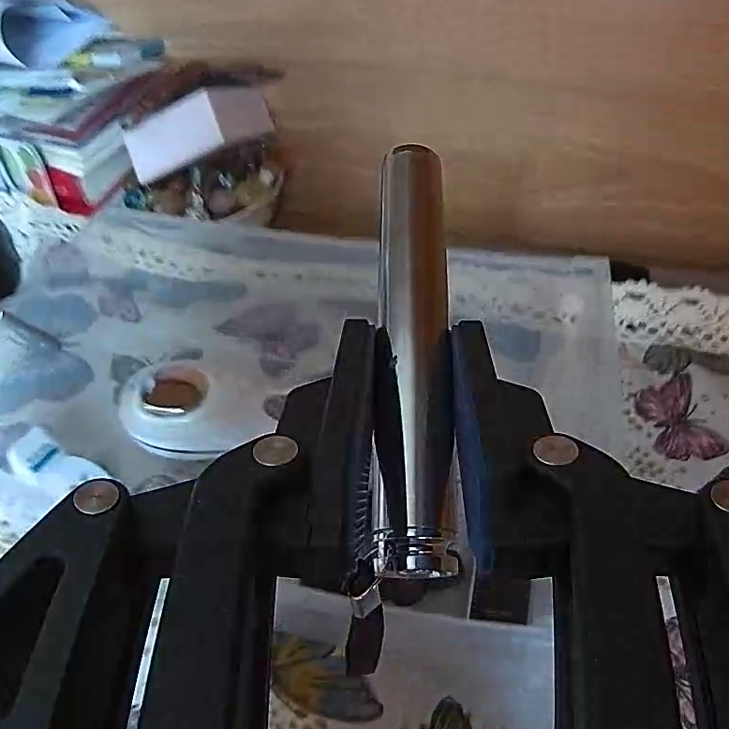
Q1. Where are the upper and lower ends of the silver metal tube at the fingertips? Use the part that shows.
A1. x=413, y=145 and x=413, y=578

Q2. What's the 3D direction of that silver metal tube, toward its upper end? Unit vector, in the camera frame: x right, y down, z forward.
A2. x=0.04, y=-0.93, z=0.38

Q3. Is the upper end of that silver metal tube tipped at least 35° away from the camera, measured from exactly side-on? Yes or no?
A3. no

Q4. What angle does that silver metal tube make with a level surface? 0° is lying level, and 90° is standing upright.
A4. 18°

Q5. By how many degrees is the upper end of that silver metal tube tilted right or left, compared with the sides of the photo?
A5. 0°

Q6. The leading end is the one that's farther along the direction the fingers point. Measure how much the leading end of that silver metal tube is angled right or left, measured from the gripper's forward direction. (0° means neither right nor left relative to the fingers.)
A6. 0°

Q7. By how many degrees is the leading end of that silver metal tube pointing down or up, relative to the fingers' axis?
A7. 37° up

